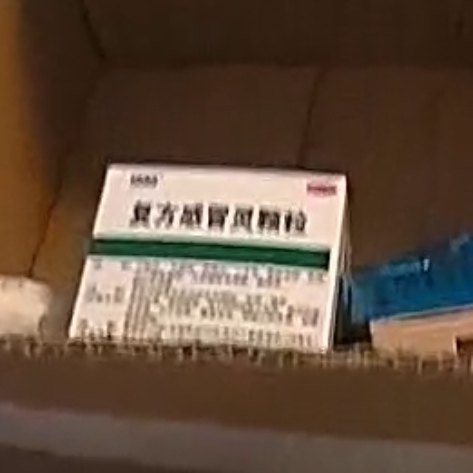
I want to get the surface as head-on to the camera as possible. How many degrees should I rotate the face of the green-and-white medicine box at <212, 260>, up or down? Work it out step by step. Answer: Normal (right, down, forward): (-0.10, -0.56, -0.82)
Result: turn it down by 33°
